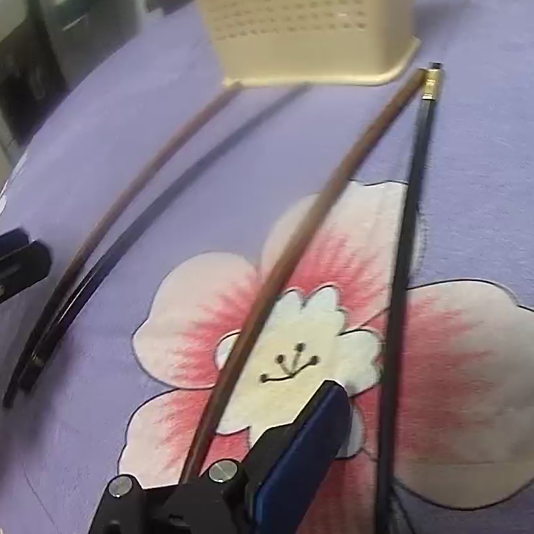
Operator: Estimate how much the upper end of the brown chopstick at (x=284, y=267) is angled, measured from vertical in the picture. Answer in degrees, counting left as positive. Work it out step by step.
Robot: Ends: upper (x=424, y=69); lower (x=185, y=485)
Result: -30
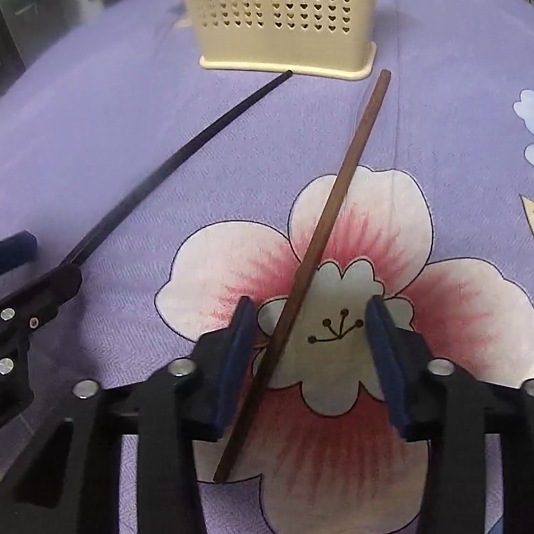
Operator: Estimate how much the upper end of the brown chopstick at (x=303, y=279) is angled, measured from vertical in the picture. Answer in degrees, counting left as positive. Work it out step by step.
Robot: Ends: upper (x=386, y=69); lower (x=217, y=483)
Result: -22
